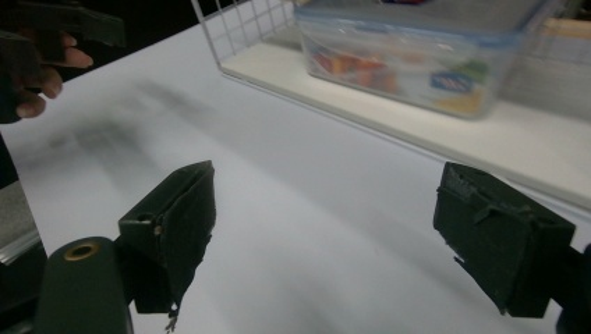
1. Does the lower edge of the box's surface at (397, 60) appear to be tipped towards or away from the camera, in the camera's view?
away from the camera
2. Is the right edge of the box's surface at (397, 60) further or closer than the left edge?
closer
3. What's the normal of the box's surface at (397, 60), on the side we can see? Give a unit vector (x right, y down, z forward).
x=-0.65, y=0.67, z=-0.37
